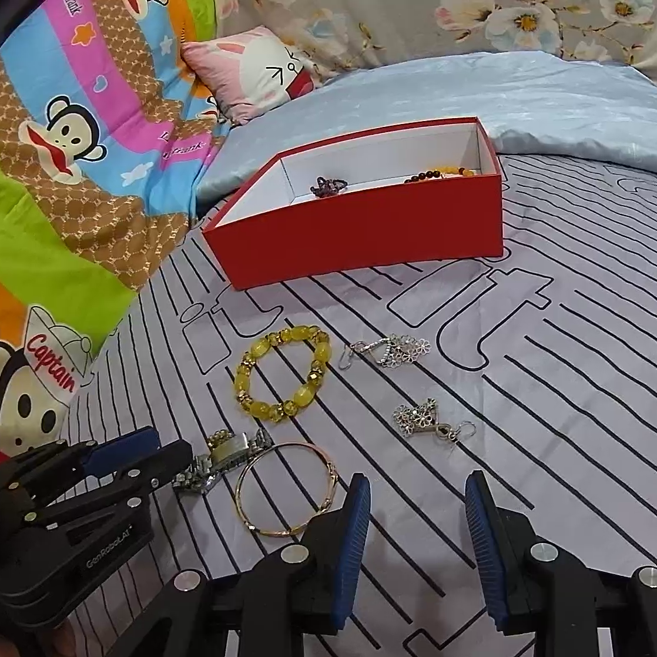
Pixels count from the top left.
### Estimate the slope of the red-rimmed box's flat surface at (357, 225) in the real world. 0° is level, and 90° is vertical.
89°

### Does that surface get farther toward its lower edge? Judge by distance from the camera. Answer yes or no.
yes

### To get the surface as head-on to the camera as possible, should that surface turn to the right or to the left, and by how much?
turn it 11° right

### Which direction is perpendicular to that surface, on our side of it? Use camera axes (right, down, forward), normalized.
[-0.19, 0.75, -0.63]

